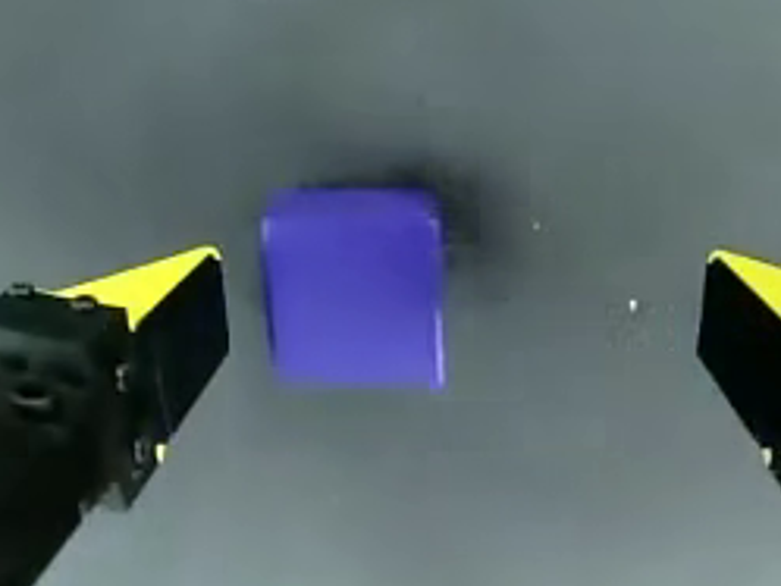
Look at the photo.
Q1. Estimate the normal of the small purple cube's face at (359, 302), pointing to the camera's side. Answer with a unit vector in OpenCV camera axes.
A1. x=0.02, y=0.34, z=-0.94

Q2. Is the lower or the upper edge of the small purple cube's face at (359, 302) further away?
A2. Lower.

